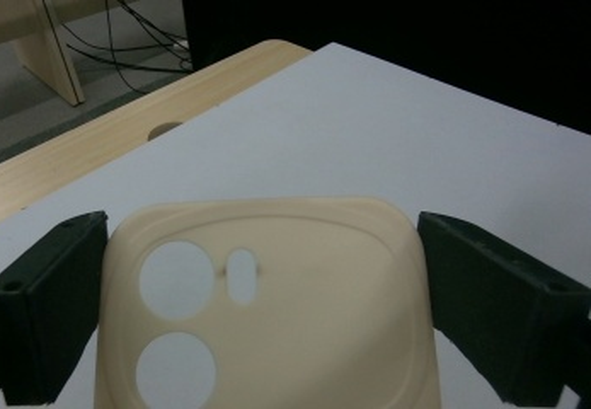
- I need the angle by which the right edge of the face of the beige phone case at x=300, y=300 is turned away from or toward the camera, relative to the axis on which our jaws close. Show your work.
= Normal (right, down, forward): (0.12, -0.15, -0.98)
Line between the fingertips: (0.98, 0.01, 0.17)
Result: 3° toward
